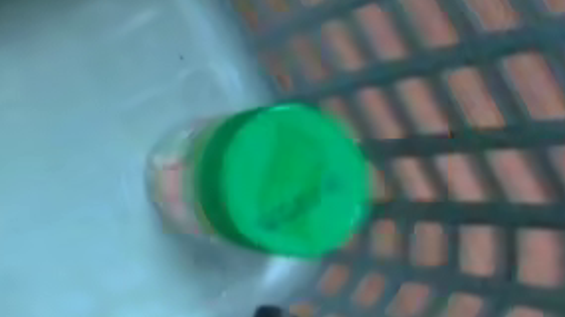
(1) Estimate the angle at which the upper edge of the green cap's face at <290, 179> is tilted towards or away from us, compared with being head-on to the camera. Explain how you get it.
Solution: Normal (right, down, forward): [0.47, -0.07, -0.88]
Result: 3° away
